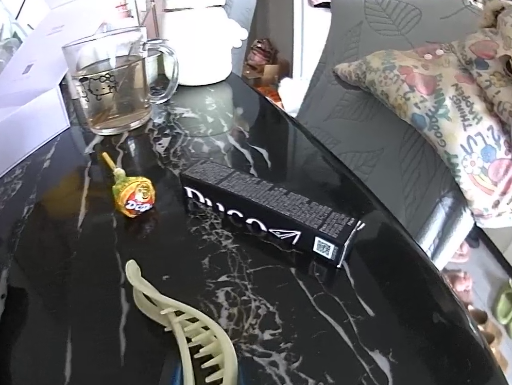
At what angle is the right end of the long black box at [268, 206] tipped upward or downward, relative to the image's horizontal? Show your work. Ends: right [354, 247]; left [181, 170]
Result: 24° down.
